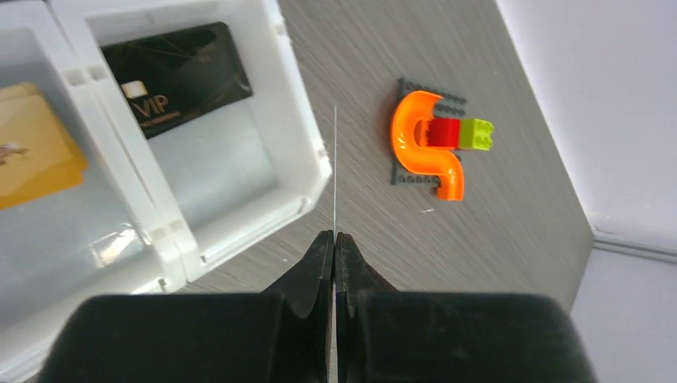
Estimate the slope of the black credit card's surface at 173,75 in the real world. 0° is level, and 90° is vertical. 1 deg
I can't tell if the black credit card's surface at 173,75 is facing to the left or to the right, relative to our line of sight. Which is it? To the right
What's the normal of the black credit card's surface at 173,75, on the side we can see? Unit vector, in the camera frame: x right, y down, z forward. (0.62, 0.11, -0.78)
